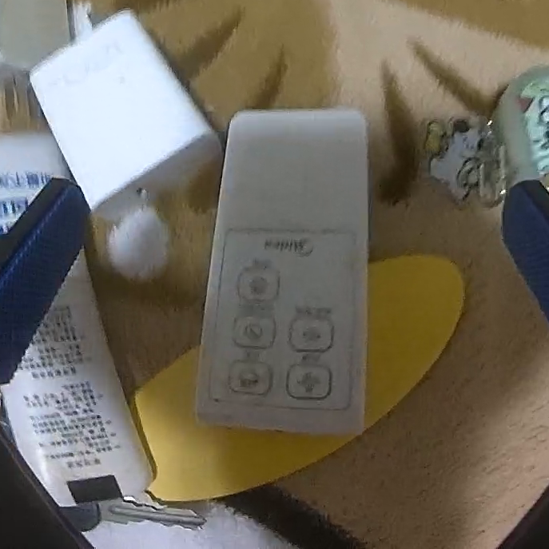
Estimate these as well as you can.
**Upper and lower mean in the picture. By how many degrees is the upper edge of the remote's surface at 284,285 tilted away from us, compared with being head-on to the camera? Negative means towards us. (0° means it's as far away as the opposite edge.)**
10

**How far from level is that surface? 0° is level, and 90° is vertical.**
7 deg

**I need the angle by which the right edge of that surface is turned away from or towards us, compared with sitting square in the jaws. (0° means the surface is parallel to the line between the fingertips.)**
towards by 7 deg

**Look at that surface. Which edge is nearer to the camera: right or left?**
right

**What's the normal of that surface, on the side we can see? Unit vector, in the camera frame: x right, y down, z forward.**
[-0.16, -0.19, -0.97]

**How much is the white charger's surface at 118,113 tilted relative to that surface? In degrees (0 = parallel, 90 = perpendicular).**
11 deg

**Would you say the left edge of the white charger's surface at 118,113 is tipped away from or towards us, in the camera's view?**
away

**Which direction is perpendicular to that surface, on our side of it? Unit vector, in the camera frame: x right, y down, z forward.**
[-0.09, -0.02, -1.00]

